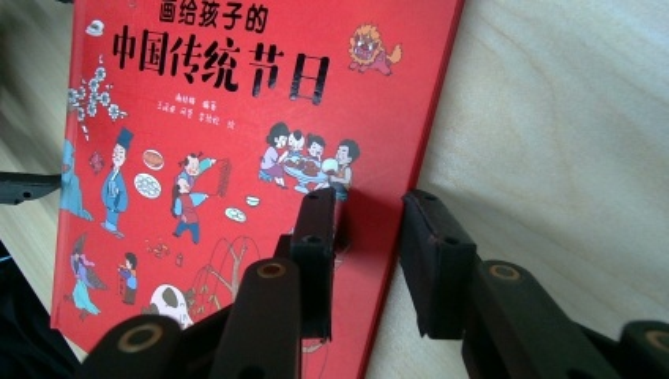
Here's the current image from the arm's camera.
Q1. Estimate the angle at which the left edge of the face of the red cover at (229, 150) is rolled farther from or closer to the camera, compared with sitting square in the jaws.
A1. farther by 22°

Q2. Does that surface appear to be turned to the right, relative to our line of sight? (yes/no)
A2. no

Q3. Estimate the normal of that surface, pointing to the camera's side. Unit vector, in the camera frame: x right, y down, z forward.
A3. [-0.37, 0.09, -0.92]

